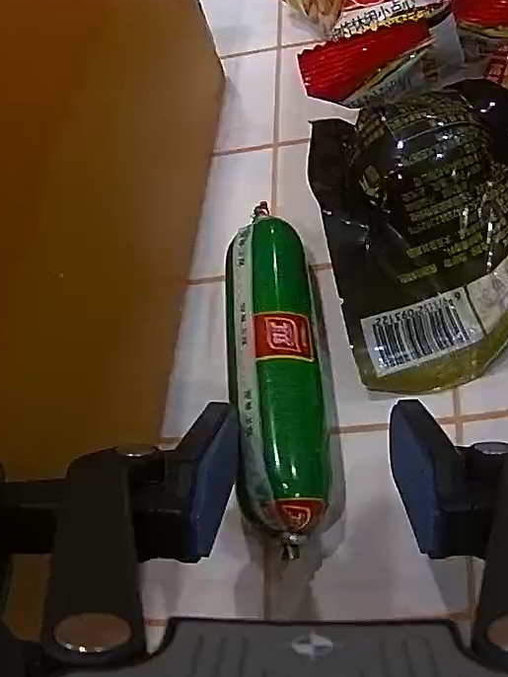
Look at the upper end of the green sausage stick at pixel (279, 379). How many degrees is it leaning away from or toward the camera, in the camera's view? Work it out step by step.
Ends: upper (260, 203); lower (299, 553)
Axis, lower to upper (right, down, forward): [-0.08, -0.87, 0.49]
Result: away by 28°

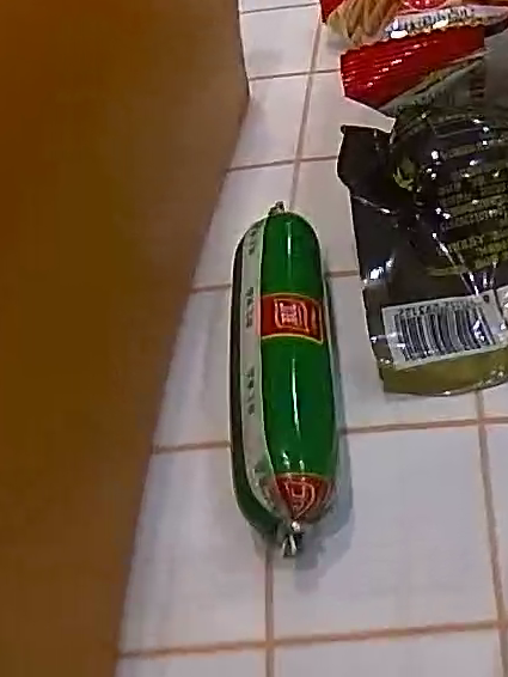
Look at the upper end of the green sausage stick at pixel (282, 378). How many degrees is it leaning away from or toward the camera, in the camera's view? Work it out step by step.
Ends: upper (282, 203); lower (290, 554)
Axis, lower to upper (right, down, forward): [-0.01, -0.82, 0.58]
Result: away by 34°

